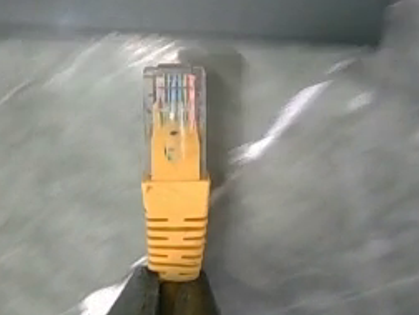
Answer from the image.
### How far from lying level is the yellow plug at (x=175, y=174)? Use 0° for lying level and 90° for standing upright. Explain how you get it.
Ends: upper (x=174, y=65); lower (x=176, y=281)
Axis, lower to upper (right, down, forward): x=0.01, y=-0.96, z=-0.29
Up: x=-0.21, y=0.27, z=-0.94
Result: 0°

